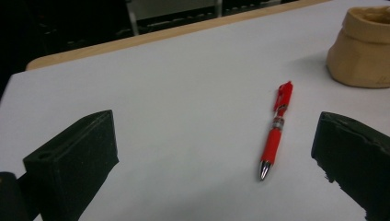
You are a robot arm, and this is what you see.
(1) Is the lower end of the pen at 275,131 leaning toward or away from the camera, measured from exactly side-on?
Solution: toward
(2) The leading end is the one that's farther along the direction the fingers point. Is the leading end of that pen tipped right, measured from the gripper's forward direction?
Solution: yes
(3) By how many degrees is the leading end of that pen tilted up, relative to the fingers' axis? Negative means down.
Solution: 27
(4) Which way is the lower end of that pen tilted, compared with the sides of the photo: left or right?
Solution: left
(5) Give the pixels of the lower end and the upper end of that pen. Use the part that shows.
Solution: 262,181 and 287,81
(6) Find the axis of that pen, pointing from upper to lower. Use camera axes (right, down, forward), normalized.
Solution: (-0.43, 0.63, -0.65)
